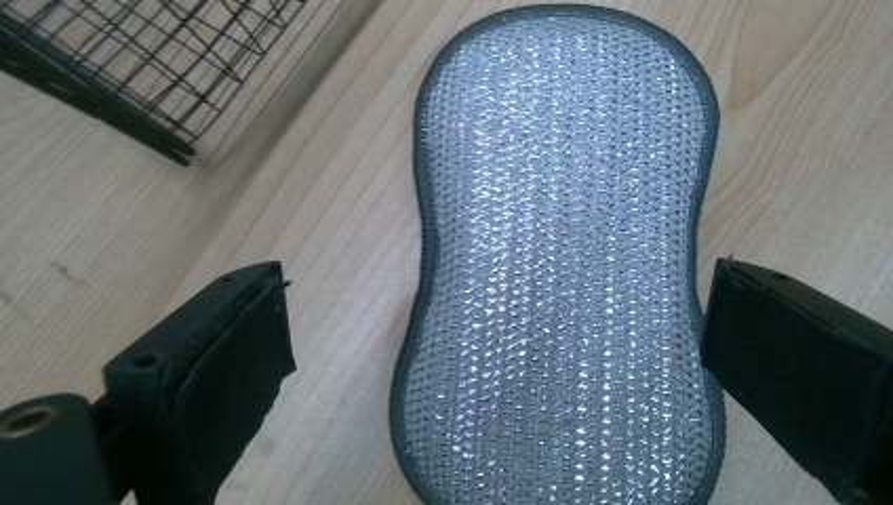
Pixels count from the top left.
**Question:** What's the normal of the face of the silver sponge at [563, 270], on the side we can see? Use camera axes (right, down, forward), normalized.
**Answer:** [-0.08, -0.13, -0.99]

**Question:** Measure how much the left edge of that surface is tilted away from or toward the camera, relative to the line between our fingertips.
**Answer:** 5 deg away from the camera.

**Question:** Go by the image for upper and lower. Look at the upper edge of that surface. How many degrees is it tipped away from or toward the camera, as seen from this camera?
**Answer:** 5 deg away from the camera.

